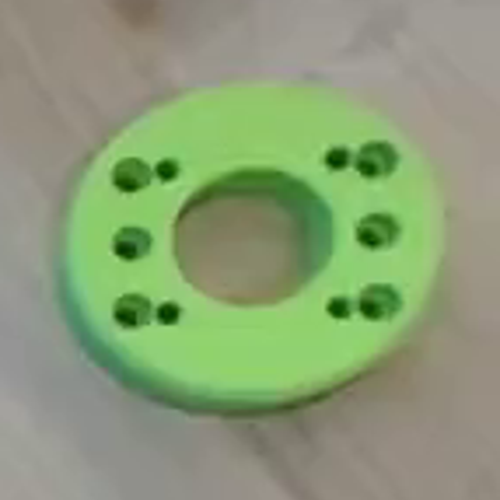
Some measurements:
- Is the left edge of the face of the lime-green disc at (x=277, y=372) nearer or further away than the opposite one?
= nearer
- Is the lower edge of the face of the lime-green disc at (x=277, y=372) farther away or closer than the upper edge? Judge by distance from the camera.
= closer
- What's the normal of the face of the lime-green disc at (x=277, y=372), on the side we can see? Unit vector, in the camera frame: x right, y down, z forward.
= (0.27, -0.29, -0.92)
